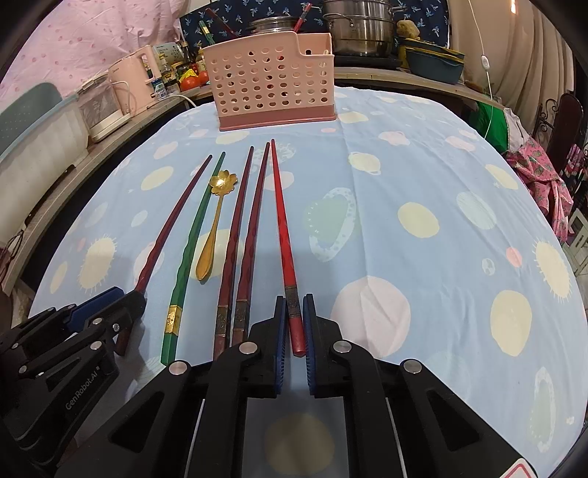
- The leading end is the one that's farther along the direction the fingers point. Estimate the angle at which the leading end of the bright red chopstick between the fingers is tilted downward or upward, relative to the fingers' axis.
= 35 degrees up.
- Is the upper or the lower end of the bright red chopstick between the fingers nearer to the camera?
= Lower.
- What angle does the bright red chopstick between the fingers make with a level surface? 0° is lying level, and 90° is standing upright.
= 1 degree.
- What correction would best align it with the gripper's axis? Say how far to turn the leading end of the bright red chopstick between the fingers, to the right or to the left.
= Turn it 9 degrees right.
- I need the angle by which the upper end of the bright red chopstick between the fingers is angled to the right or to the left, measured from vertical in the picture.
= 7 degrees left.
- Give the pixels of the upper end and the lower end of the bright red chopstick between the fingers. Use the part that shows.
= (272, 139) and (300, 356)
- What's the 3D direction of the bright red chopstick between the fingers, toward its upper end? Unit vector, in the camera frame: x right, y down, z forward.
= (-0.12, -0.73, 0.67)
